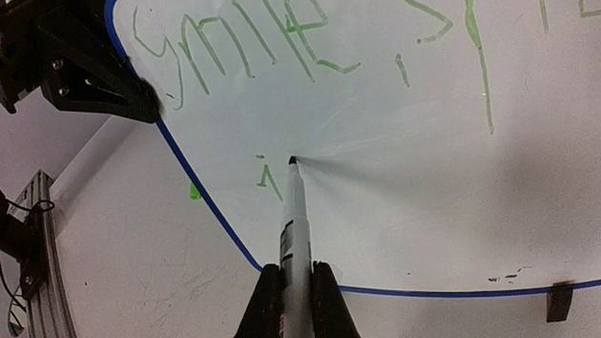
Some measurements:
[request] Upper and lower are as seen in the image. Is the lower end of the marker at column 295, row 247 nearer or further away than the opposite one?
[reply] nearer
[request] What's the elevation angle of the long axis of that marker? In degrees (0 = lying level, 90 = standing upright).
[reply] 17°
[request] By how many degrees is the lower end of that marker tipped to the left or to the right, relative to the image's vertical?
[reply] 0°
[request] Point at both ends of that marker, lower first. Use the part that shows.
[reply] column 296, row 337 and column 294, row 157
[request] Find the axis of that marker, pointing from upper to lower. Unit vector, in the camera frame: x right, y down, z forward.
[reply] x=0.02, y=0.59, z=-0.81
